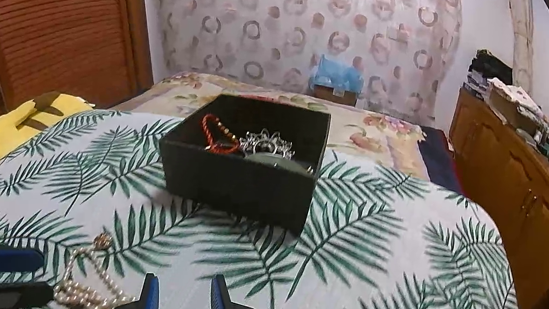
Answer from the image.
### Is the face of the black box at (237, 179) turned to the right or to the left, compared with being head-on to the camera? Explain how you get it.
Normal (right, down, forward): (-0.26, 0.48, -0.84)
Result: to the left

